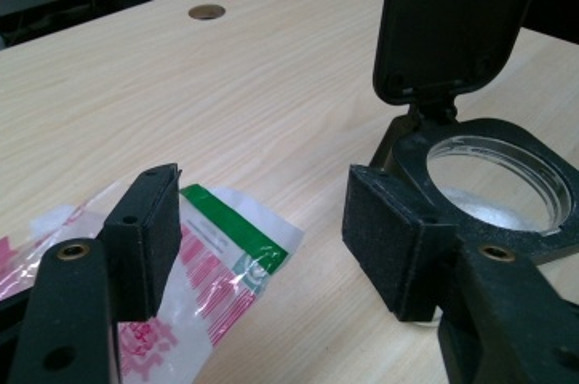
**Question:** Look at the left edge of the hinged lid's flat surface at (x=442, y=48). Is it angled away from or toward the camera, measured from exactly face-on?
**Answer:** toward

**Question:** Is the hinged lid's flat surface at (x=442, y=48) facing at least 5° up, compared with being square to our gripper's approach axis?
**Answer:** no

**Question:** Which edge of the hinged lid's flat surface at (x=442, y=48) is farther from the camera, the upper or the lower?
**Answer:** lower

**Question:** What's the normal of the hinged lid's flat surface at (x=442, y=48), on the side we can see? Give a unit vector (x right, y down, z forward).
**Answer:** x=0.33, y=0.58, z=-0.74

